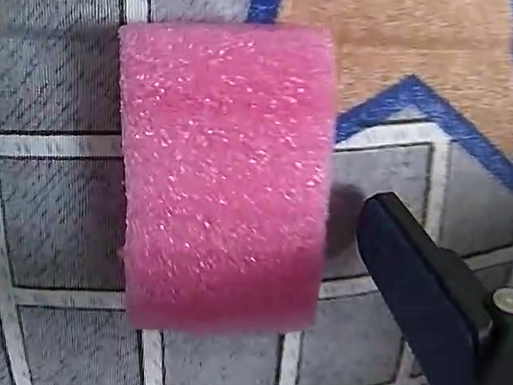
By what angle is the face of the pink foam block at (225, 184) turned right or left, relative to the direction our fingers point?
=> 2 deg left
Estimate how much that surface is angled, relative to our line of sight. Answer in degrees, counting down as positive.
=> 17
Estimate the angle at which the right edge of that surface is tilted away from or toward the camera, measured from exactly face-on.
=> 7 deg away
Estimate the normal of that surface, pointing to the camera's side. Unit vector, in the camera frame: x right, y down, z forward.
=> [0.18, 0.30, -0.94]
